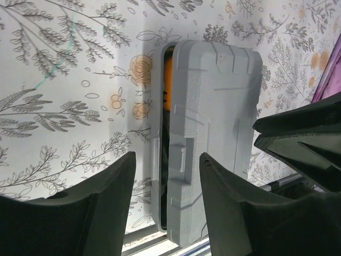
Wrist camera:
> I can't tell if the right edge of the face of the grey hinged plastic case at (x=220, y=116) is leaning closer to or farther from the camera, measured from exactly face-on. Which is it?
farther
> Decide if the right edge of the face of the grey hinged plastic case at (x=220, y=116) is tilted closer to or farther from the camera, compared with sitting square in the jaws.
farther
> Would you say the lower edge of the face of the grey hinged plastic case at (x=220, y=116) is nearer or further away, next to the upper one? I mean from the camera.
further away
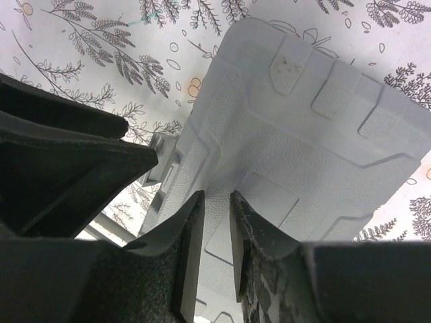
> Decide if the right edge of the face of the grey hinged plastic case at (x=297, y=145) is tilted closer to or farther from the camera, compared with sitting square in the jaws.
closer
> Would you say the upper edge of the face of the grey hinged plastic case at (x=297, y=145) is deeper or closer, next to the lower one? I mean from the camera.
closer
